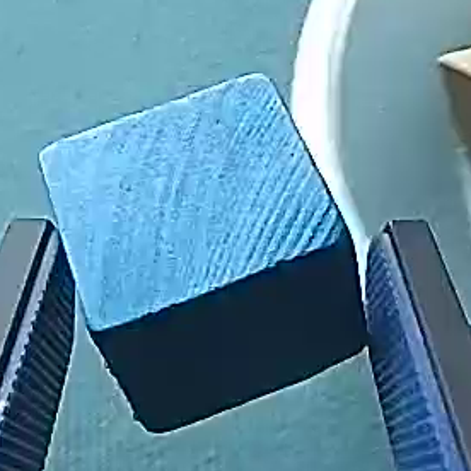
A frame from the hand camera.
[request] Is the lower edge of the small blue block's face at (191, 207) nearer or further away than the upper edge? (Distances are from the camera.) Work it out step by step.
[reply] Normal (right, down, forward): x=-0.19, y=-0.47, z=-0.86
Result: Nearer
